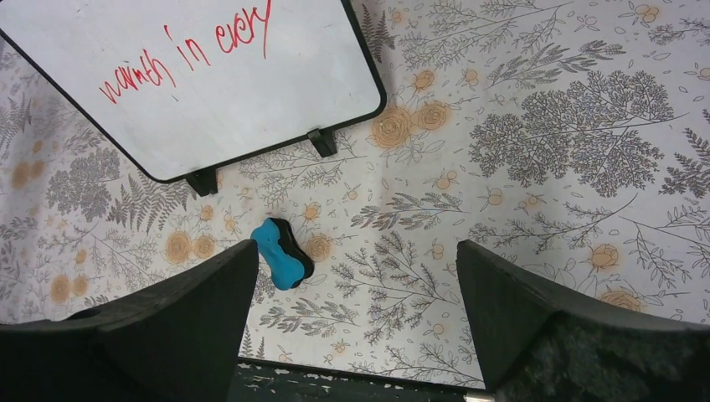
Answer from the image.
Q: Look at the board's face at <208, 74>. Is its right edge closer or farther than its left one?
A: Closer
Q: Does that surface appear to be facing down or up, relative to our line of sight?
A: Down
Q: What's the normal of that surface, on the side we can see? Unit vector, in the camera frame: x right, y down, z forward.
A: [-0.11, 0.69, -0.72]
